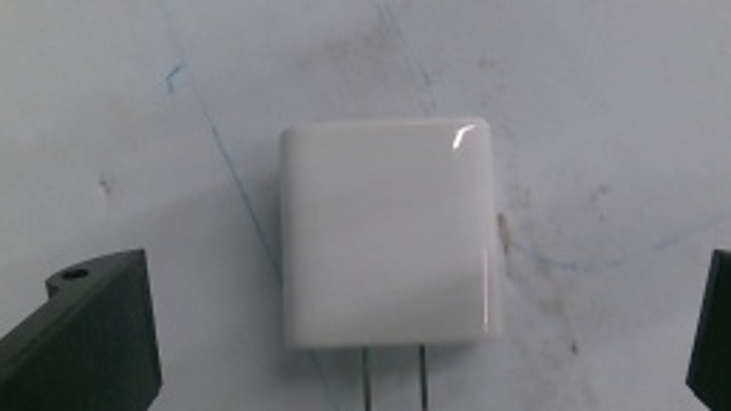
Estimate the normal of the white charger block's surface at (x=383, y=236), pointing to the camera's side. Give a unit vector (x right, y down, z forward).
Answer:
[-0.02, -0.20, -0.98]
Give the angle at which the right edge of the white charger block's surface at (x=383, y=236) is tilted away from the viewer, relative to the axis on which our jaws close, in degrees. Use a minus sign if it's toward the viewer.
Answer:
-1
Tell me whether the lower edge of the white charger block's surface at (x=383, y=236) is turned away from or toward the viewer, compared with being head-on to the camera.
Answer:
Toward.
